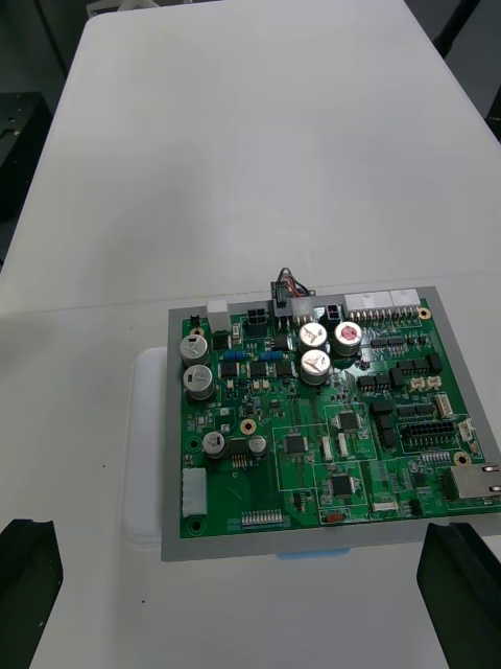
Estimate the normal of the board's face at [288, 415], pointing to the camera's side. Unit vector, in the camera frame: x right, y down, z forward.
[-0.05, -0.51, -0.86]
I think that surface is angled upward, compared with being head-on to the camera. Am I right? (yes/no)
yes
